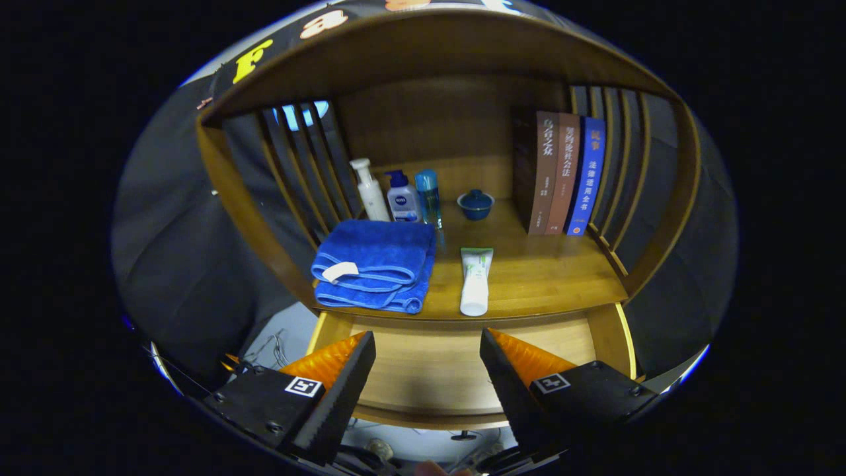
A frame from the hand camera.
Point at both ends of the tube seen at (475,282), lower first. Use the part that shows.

(472,316) and (477,247)

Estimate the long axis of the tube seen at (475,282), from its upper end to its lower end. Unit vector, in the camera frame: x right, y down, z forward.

[-0.22, 0.58, -0.78]

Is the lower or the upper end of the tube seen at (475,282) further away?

The upper end.

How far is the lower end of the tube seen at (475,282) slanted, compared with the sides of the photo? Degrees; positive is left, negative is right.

4

